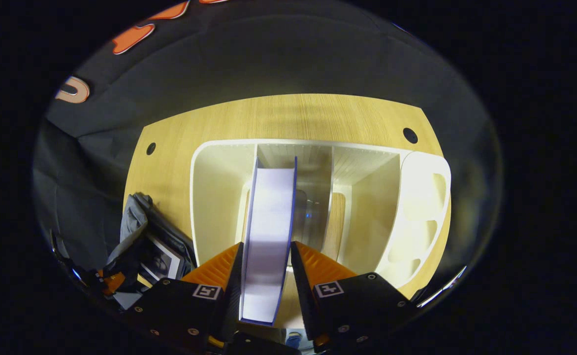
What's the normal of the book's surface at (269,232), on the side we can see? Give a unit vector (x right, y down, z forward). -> x=0.00, y=-0.33, z=-0.94
